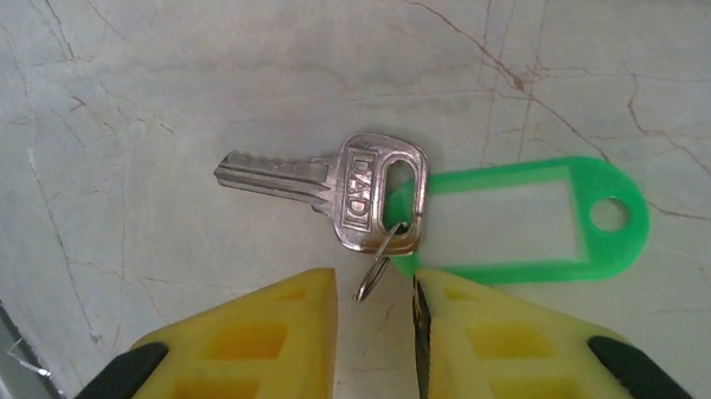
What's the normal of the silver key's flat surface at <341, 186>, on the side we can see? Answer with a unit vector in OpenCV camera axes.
[-0.43, 0.06, -0.90]
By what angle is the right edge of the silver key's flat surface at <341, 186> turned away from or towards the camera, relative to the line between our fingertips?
Towards by 23°
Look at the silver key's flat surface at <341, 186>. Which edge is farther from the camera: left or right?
Left
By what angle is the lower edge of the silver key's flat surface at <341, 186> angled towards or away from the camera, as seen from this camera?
Away by 2°
